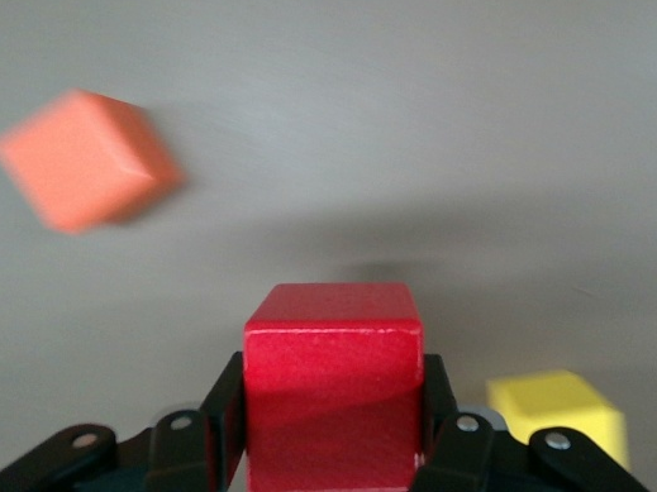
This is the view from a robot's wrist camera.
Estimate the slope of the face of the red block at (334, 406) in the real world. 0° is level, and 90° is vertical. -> 4 degrees
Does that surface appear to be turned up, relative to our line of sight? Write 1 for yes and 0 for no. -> 0
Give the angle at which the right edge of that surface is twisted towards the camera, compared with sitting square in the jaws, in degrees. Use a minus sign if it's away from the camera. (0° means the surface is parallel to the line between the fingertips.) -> 0
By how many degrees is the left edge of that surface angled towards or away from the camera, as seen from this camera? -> away from the camera by 4 degrees
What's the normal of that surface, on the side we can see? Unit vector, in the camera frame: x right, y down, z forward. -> [-0.08, 0.18, -0.98]
